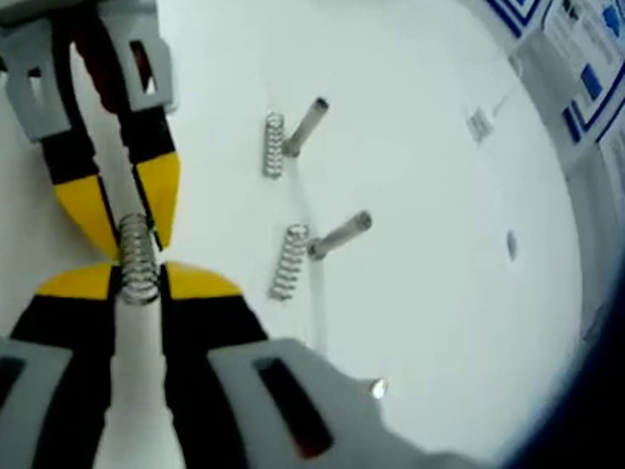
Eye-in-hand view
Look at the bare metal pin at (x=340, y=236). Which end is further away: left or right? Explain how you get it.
Ends: right (x=370, y=216); left (x=309, y=254)
Axis, left to right (right, down, forward): [0.50, -0.31, -0.81]
Result: the left end
